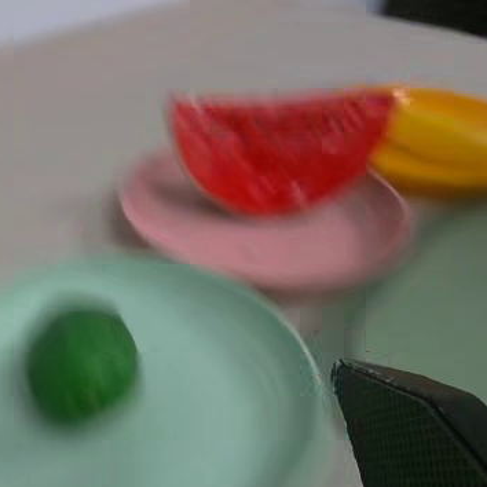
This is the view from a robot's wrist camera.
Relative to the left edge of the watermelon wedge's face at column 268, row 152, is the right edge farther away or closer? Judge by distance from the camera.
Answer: Farther away
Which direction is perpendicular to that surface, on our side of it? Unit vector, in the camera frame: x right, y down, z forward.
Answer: [0.29, 0.07, -0.95]
